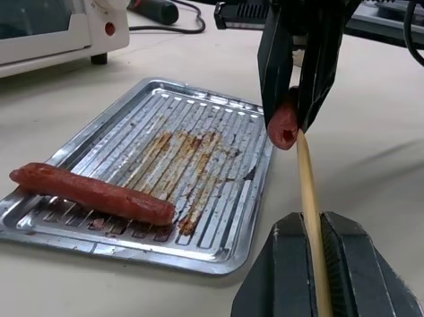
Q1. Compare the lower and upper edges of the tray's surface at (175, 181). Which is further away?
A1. Upper

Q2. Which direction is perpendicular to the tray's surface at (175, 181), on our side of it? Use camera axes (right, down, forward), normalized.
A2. (0.05, -0.84, -0.54)

